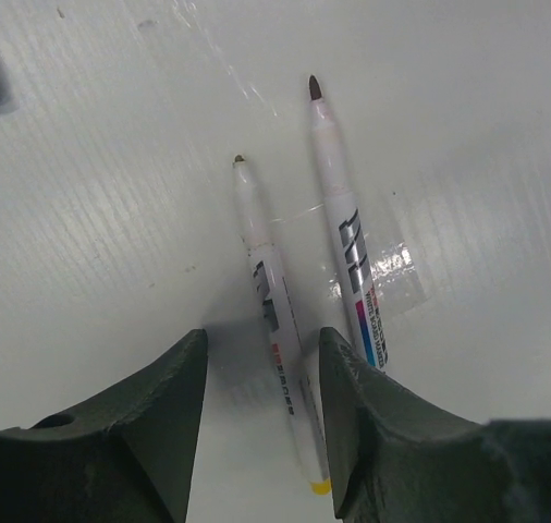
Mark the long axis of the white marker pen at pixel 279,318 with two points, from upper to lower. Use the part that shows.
237,156 and 324,494

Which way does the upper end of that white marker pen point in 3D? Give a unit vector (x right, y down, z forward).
(-0.23, -0.93, -0.27)

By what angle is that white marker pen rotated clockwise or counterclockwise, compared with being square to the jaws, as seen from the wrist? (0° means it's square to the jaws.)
15° CCW

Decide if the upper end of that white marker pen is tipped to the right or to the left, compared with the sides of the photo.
left

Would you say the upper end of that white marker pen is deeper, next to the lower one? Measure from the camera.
no

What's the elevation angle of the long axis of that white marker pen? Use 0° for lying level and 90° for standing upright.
0°

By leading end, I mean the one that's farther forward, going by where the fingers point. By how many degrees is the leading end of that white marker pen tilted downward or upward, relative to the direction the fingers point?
59° up

